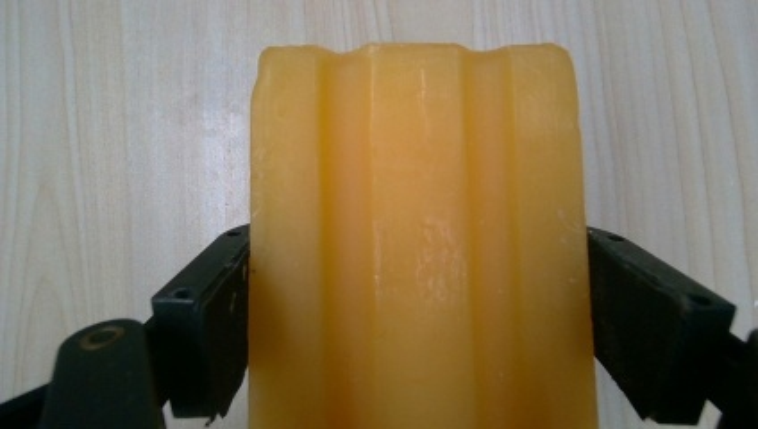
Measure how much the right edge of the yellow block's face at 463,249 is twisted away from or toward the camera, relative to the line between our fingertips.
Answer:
away from the camera by 4°
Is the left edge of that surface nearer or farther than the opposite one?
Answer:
nearer
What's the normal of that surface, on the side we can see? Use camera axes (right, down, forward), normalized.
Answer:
(0.09, -0.08, -0.99)
